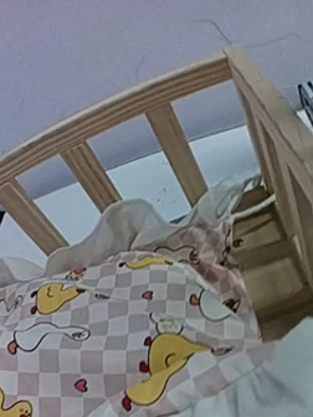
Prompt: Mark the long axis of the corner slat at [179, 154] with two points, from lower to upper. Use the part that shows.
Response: [201, 200] and [157, 107]

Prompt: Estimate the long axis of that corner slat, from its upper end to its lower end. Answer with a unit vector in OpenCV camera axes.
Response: (0.41, 0.68, 0.61)

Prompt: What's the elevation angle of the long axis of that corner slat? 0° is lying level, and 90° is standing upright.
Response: 88°

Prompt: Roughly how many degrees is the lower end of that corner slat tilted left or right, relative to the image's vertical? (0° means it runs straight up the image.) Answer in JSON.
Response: {"direction": "right", "degrees": 25}

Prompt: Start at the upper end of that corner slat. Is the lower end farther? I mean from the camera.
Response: Yes

